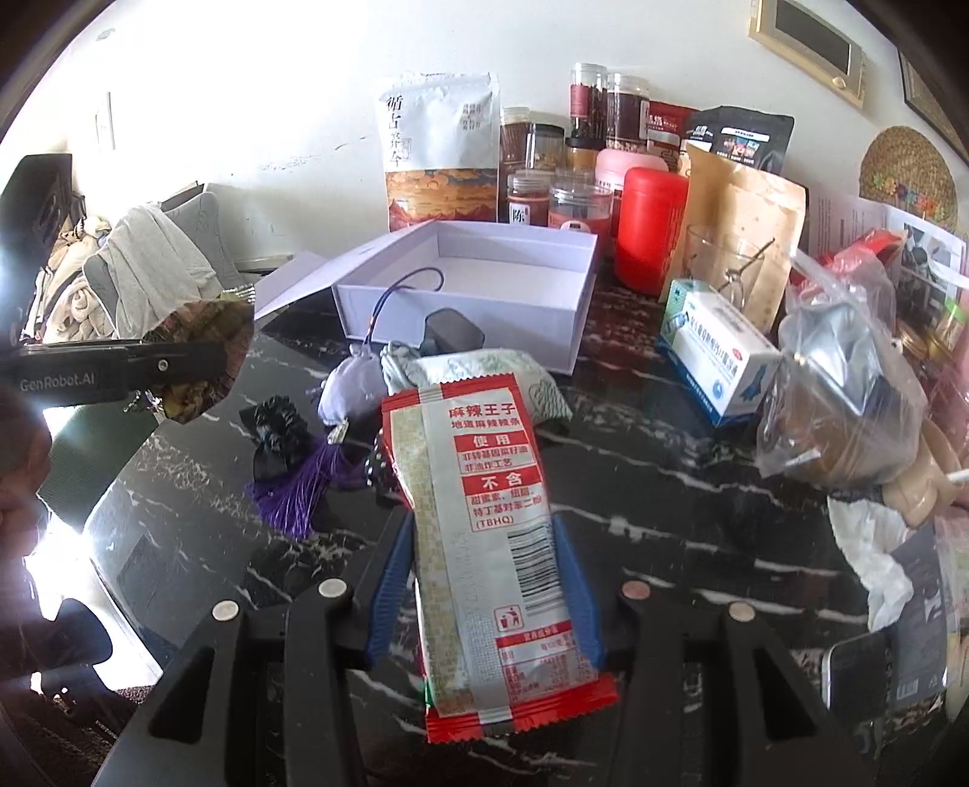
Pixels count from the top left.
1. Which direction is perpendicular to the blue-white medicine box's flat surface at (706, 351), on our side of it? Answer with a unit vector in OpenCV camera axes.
[-0.99, 0.08, -0.06]
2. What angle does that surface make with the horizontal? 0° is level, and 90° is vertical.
90 degrees
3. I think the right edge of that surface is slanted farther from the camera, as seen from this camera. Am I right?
No
